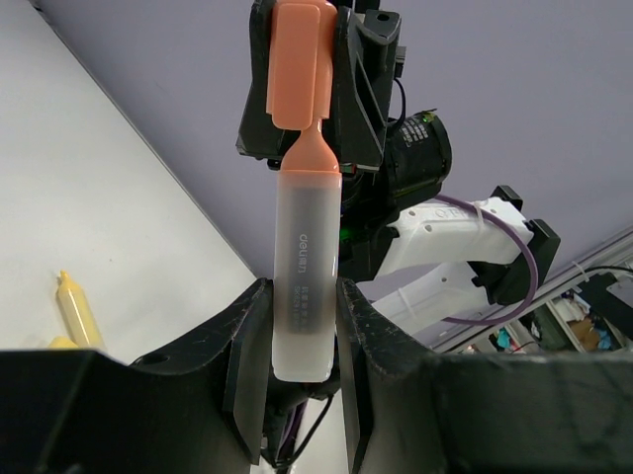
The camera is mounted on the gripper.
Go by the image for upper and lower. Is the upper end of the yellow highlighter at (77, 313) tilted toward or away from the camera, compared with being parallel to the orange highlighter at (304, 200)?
away from the camera
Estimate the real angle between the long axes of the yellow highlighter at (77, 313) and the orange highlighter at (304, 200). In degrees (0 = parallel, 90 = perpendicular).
37 degrees
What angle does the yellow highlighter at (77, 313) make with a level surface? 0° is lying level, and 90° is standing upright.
0 degrees
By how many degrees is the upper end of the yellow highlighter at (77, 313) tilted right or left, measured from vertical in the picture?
left by 22 degrees
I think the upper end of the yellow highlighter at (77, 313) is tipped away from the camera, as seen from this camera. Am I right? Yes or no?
yes
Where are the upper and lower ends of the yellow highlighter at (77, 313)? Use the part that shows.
(60, 271) and (94, 355)
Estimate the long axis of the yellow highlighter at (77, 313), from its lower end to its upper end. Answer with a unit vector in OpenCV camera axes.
x=-0.51, y=-0.82, z=0.27
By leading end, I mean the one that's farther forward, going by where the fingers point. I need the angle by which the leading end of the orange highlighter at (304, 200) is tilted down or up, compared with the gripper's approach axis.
up by 45 degrees
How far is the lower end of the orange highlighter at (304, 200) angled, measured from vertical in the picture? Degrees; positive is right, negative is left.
1
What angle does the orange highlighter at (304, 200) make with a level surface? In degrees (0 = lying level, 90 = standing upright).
35 degrees
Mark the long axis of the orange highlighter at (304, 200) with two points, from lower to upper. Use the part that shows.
(308, 381) and (300, 0)
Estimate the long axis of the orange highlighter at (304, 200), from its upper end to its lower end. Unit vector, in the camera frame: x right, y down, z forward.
x=0.02, y=1.00, z=0.10
